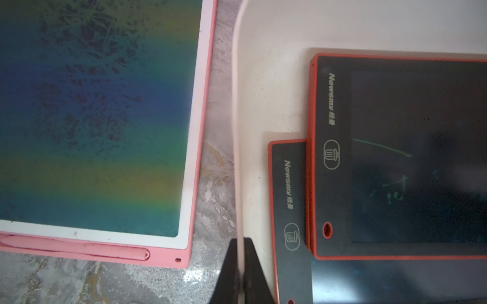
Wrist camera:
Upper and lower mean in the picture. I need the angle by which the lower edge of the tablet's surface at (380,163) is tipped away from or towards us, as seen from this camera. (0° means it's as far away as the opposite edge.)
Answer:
Away by 4 deg.
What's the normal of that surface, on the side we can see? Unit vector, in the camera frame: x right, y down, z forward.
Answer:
[0.04, 0.01, -1.00]
